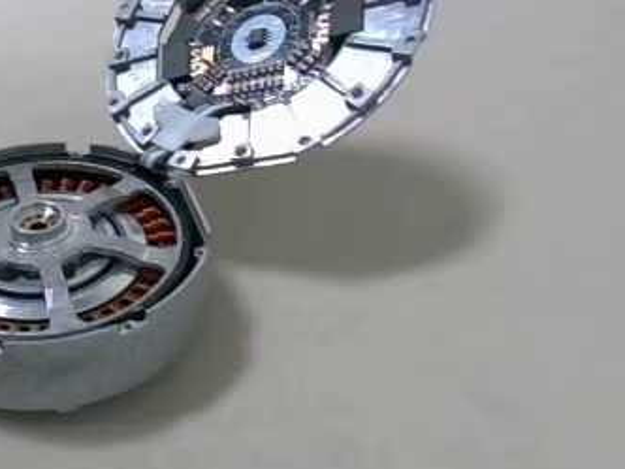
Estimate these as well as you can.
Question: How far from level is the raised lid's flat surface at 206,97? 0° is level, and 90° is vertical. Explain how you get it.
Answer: Normal (right, down, forward): x=-0.02, y=-0.43, z=-0.90
Up: x=0.13, y=-0.80, z=-0.58
Result: 30 degrees

